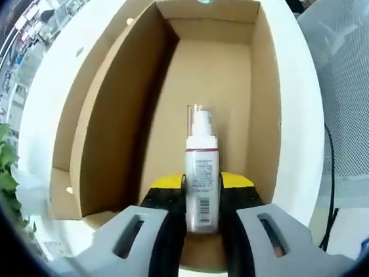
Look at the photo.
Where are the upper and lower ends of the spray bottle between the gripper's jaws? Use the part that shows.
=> (200, 104) and (204, 233)
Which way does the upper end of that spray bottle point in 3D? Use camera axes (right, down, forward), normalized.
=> [0.01, -0.96, 0.27]
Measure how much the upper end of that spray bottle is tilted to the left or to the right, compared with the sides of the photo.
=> left by 2°
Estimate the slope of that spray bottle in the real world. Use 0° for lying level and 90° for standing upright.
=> 9°
